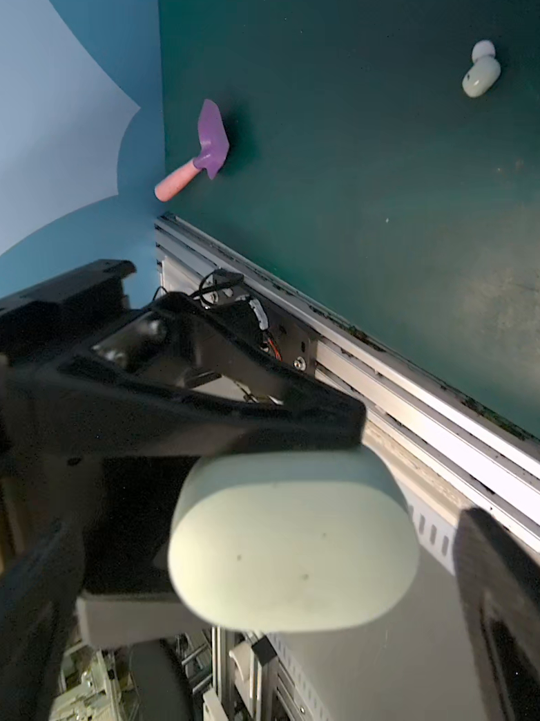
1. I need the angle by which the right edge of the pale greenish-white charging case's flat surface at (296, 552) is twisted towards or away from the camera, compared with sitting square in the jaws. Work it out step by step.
Normal (right, down, forward): [-0.03, 0.19, -0.98]
Line between the fingertips: [1.00, 0.00, 0.04]
Result: 4 deg towards.
